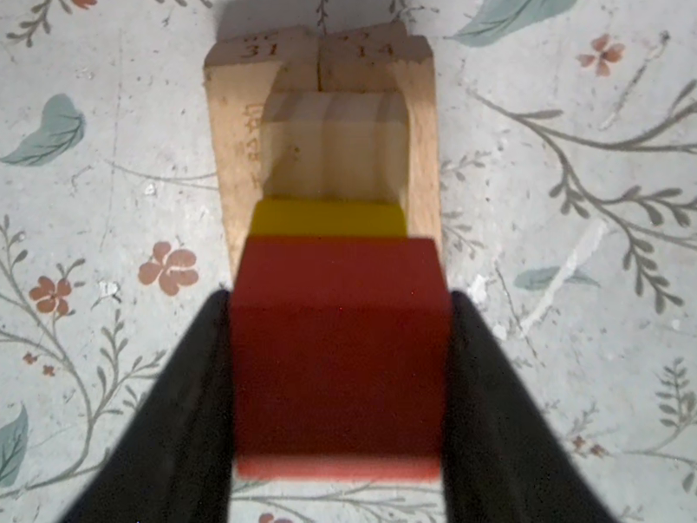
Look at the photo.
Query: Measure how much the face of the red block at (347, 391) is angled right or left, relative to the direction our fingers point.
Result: 0°
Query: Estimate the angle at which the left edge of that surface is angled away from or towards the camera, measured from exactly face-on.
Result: Towards by 2°
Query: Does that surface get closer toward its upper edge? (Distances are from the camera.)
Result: Yes
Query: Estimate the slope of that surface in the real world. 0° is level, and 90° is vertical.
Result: 9°
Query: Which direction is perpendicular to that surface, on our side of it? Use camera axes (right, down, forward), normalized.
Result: (0.03, 0.48, -0.88)
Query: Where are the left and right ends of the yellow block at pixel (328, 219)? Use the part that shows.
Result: (250, 216) and (406, 222)
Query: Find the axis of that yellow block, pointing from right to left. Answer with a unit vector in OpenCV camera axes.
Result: (-1.00, -0.04, 0.03)
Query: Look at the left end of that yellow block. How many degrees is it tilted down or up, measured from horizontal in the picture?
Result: Up by 2°
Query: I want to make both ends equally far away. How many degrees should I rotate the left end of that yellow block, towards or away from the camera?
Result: Turn it towards the camera by 4°
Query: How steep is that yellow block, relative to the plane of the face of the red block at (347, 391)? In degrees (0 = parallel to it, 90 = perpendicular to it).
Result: 4°
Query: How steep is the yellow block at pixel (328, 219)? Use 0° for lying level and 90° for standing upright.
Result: 2°
